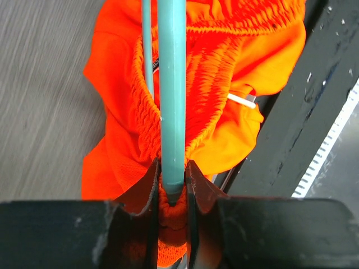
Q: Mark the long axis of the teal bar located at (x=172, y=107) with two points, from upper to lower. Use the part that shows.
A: (x=173, y=0) and (x=173, y=203)
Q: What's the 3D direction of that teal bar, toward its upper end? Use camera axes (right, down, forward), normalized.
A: x=0.01, y=-0.92, z=-0.39
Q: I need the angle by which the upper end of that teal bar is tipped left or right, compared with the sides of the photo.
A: 0 degrees.
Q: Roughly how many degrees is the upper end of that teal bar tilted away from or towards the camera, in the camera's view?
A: Towards the camera by 20 degrees.
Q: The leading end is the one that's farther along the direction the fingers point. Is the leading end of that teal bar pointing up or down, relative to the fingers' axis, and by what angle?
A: Up by 63 degrees.
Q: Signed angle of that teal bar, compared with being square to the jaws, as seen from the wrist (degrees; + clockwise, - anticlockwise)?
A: 0
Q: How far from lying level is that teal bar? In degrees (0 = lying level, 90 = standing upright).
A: 13 degrees.
